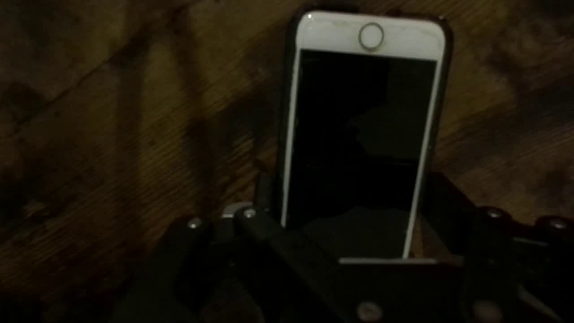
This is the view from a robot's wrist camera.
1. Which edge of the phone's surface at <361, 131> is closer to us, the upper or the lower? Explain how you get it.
Normal (right, down, forward): x=-0.02, y=0.25, z=-0.97
Result: The upper edge
